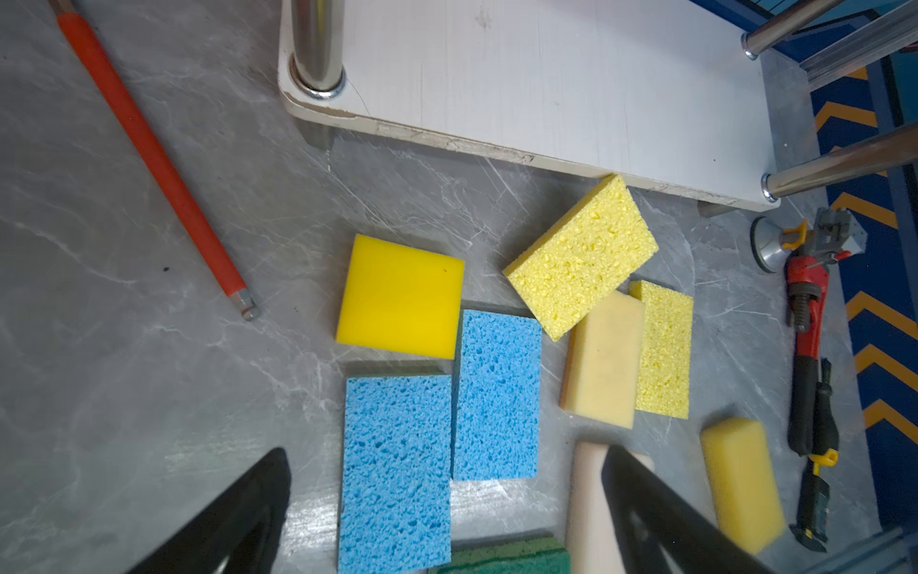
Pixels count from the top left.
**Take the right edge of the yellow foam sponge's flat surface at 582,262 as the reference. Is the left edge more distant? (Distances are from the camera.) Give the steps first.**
Normal (right, down, forward): (0.22, 0.27, -0.94)
Result: Nope

